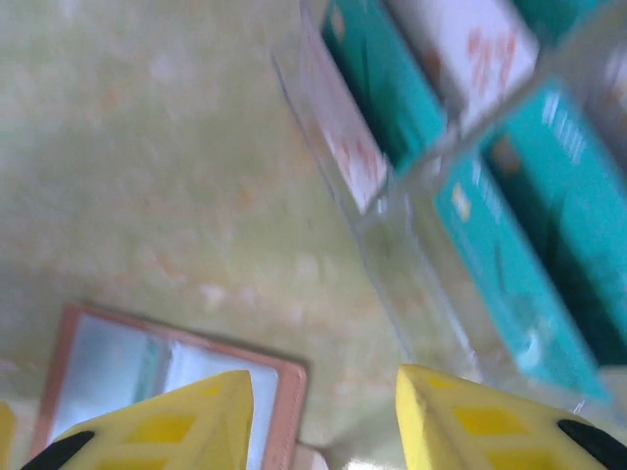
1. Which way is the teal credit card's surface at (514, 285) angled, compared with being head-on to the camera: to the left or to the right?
To the left
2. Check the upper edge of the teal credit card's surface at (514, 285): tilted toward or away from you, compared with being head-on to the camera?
Toward me
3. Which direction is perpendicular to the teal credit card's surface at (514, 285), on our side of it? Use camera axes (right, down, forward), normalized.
[-0.91, 0.41, -0.05]
